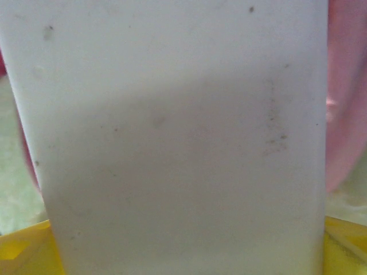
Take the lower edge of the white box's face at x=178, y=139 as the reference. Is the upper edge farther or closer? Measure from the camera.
closer

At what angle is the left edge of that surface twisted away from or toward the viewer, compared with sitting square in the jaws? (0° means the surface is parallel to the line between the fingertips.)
1° toward the viewer

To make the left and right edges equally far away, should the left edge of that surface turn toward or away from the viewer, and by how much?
turn it 1° toward the viewer

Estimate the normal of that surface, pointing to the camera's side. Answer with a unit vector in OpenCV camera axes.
x=0.00, y=0.17, z=-0.99

